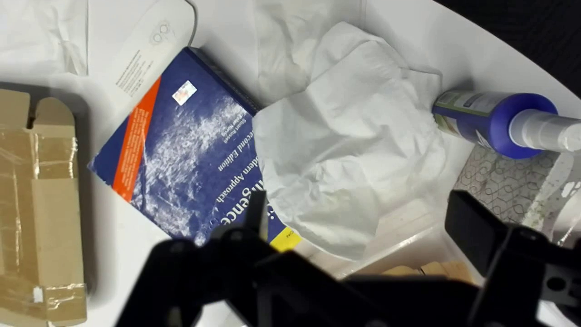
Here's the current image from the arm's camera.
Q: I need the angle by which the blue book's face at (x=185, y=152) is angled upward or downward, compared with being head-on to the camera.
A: down by 11°
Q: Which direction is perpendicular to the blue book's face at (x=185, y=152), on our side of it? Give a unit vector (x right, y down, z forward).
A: [-0.03, 0.21, -0.98]
